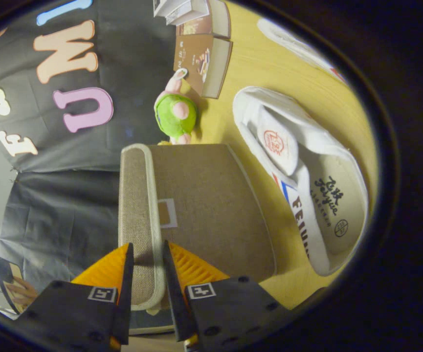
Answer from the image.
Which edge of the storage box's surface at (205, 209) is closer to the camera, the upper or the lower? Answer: Lower
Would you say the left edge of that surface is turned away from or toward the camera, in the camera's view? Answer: Toward
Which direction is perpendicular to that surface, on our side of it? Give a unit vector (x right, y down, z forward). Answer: x=0.39, y=-0.59, z=-0.71
